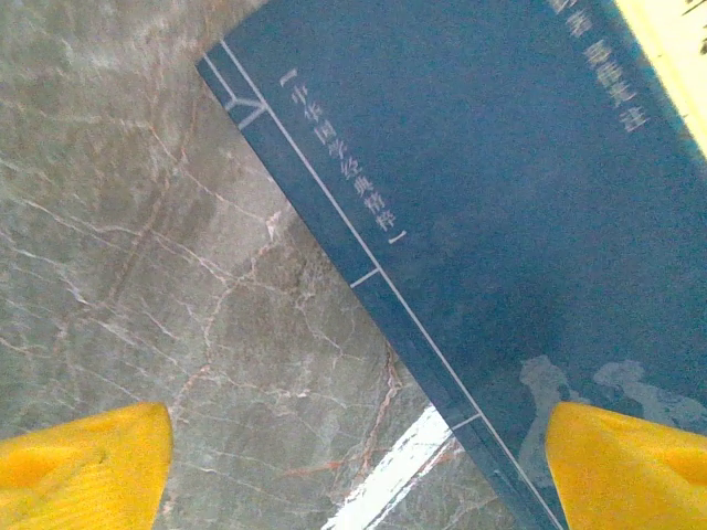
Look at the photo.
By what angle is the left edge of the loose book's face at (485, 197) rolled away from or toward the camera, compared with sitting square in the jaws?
4 degrees away from the camera

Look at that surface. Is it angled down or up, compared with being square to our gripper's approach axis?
up

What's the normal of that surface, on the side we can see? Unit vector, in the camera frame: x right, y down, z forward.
[-0.09, 0.22, -0.97]

